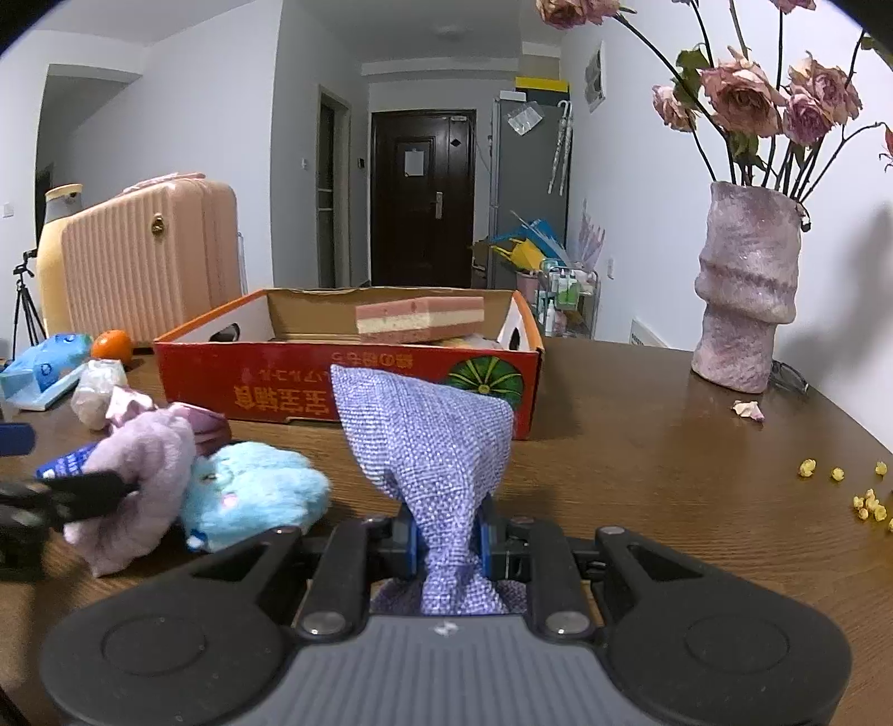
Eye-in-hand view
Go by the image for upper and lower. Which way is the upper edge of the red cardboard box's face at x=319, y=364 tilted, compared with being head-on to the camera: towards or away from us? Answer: towards
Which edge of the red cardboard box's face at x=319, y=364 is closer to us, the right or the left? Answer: right
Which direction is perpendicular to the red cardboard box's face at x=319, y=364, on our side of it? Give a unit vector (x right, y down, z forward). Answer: x=-0.08, y=0.38, z=-0.92
